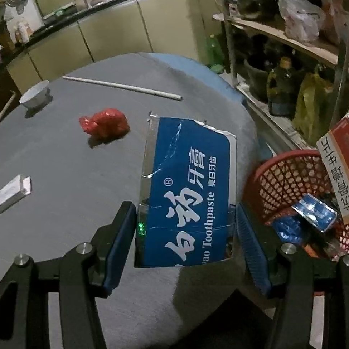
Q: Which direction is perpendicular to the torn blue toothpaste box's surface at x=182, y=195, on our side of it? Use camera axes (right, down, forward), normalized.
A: x=0.16, y=-0.19, z=-0.97
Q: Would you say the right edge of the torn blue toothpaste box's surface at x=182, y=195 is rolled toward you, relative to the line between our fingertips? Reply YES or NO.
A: NO
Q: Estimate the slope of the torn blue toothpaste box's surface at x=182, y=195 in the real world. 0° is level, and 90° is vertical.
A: 34 degrees
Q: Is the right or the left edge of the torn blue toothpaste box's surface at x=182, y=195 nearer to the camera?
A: Left
